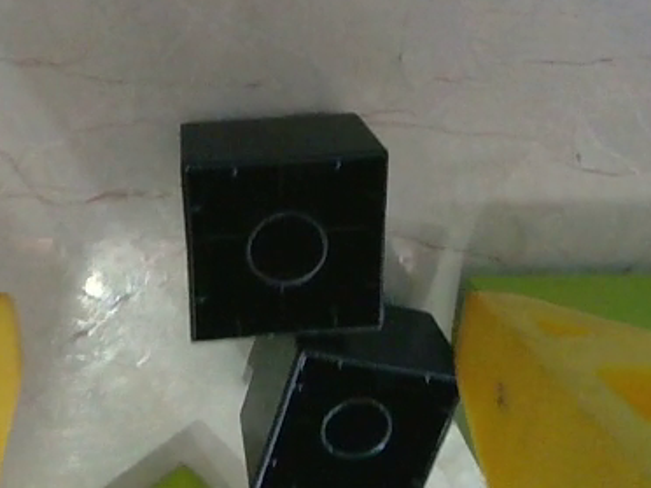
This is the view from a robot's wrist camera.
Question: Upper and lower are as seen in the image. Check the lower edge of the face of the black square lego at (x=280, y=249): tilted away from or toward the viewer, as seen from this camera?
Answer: Away.

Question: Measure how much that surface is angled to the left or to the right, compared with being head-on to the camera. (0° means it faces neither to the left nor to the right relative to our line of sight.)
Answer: 8° right.

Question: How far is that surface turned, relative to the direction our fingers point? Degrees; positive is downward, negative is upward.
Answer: -12

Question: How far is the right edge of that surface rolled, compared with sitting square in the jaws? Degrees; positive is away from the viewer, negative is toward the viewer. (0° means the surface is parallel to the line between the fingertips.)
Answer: 3

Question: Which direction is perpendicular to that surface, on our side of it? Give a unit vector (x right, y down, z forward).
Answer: (0.18, 0.47, -0.86)

